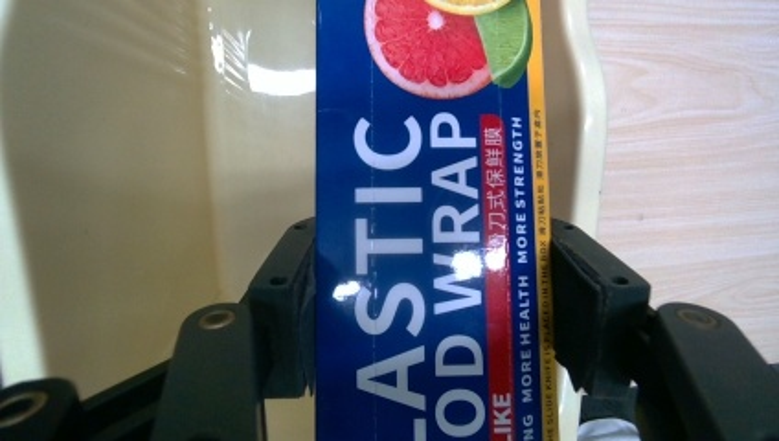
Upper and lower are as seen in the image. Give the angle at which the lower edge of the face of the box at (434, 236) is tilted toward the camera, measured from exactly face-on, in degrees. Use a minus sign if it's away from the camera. 2
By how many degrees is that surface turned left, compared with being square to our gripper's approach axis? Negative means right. -3
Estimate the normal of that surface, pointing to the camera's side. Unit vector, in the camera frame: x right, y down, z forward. [0.04, -0.07, -1.00]
